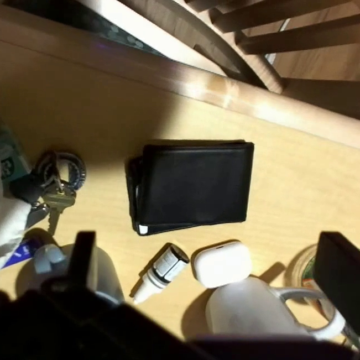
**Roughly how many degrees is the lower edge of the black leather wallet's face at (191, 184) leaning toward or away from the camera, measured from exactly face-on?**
22° away from the camera

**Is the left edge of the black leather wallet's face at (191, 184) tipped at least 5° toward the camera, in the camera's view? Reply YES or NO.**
YES

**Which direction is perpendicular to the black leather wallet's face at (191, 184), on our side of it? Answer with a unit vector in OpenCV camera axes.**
(0.26, 0.35, -0.90)

